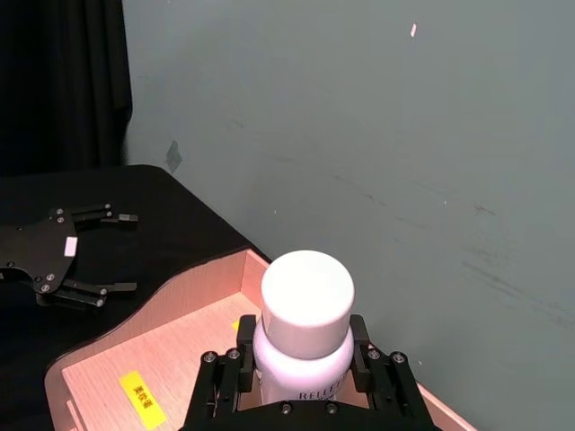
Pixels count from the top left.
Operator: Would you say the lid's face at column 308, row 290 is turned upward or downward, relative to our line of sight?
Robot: upward
